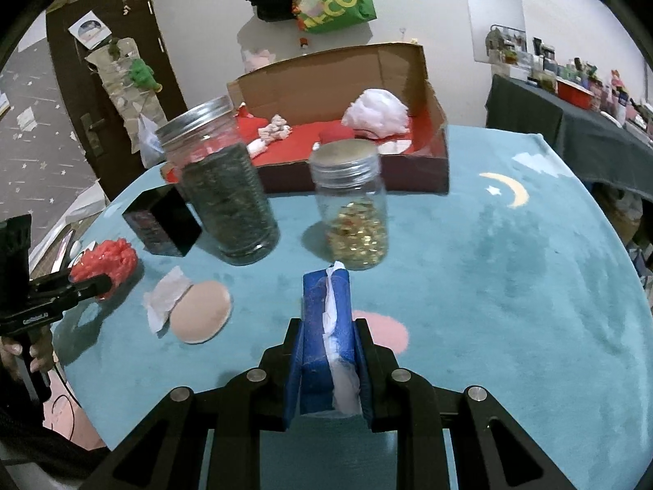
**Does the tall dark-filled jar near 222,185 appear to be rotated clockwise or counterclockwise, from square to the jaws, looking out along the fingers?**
counterclockwise

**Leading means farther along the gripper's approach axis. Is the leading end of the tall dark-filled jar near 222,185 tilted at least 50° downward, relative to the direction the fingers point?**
yes

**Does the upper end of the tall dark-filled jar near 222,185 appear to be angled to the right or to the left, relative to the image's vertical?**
to the left

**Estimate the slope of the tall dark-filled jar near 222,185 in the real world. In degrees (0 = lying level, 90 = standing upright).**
89°

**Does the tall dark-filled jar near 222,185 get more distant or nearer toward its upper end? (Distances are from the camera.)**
nearer

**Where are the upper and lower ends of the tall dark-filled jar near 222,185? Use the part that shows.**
190,109 and 259,259

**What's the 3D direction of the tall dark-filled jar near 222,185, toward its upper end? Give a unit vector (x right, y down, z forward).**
[-0.20, -0.73, -0.65]

